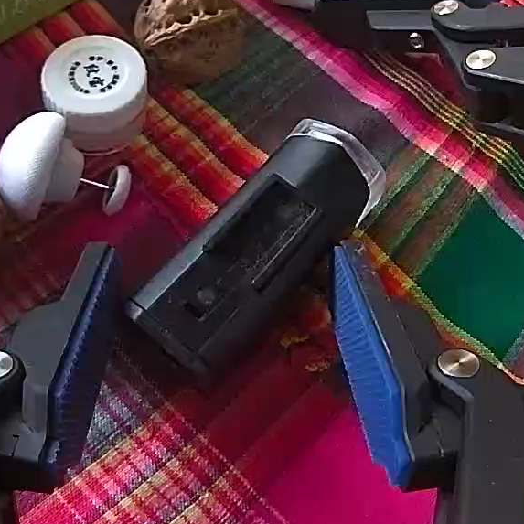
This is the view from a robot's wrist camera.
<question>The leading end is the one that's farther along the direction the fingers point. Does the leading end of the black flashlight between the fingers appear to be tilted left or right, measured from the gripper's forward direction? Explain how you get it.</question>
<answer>Ends: upper x=358, y=140; lower x=162, y=353
Axis, lower to upper (right, down, forward): x=0.64, y=-0.71, z=0.29
Fingers: x=-0.07, y=-0.51, z=0.86
Result: Right</answer>
